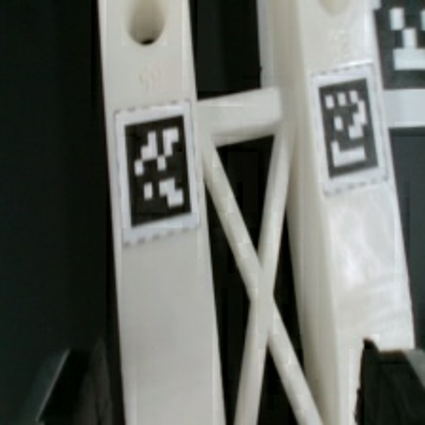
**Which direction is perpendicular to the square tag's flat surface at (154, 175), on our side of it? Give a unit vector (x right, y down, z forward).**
[0.13, -0.18, -0.97]

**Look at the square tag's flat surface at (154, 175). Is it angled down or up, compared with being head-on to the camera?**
up

